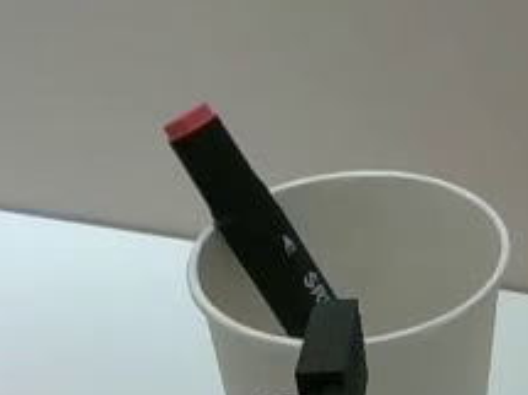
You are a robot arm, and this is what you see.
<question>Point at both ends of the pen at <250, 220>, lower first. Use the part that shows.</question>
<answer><318, 325> and <184, 114></answer>
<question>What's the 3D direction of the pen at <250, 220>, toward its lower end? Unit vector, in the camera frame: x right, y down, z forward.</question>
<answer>(0.52, 0.83, 0.20)</answer>
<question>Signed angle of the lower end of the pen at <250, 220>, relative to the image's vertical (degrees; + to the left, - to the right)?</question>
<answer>-33</answer>
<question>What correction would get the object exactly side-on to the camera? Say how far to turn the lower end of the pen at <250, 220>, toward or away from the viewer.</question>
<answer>turn it 12° toward the viewer</answer>
